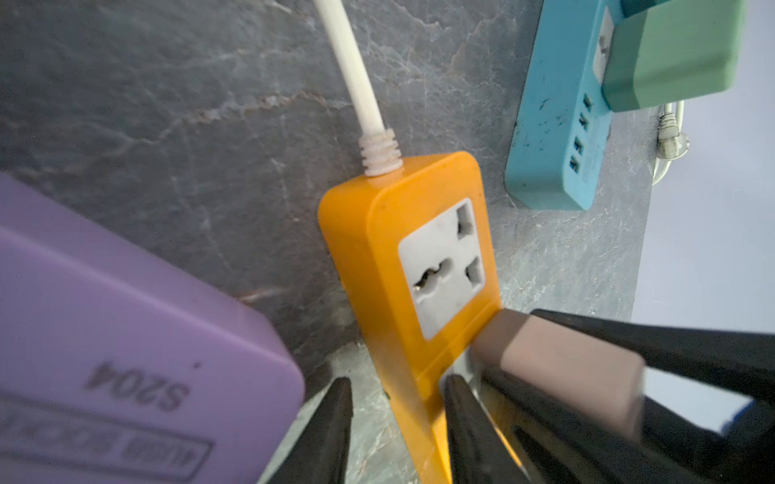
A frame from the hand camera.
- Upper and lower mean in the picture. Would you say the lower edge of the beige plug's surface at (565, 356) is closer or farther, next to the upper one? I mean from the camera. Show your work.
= Normal (right, down, forward): (-0.28, -0.87, -0.40)
Result: Closer
